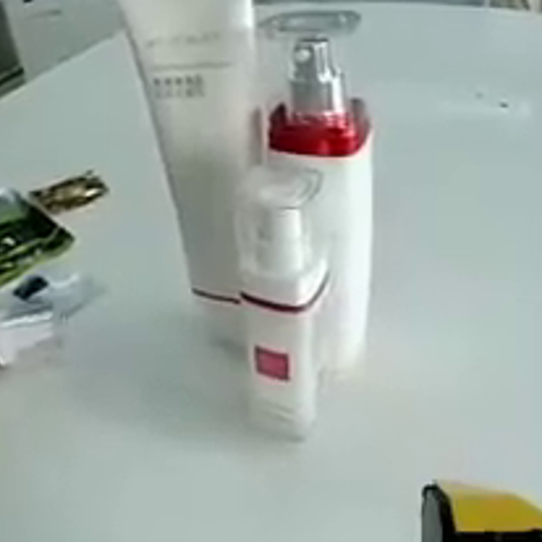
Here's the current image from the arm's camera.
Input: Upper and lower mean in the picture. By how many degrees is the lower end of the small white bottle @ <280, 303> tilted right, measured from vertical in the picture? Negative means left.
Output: 3
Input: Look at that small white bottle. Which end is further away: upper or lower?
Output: Lower
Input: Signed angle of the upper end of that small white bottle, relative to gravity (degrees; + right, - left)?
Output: 0
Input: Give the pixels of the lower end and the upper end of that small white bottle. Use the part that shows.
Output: <283, 439> and <270, 167>
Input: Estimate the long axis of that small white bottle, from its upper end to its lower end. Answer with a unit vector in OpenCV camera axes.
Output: x=0.06, y=0.86, z=0.51
